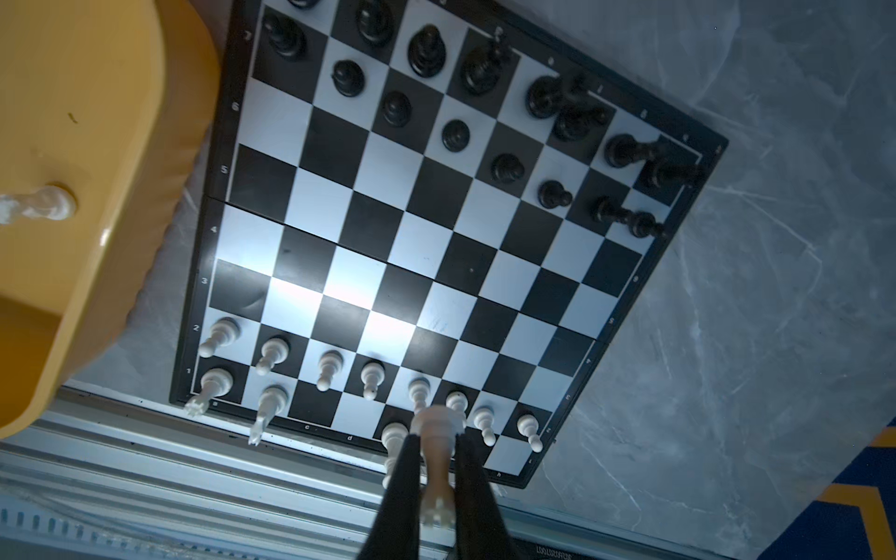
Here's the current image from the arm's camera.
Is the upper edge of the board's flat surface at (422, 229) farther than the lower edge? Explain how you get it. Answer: Normal (right, down, forward): (0.12, 0.35, -0.93)
Result: No.
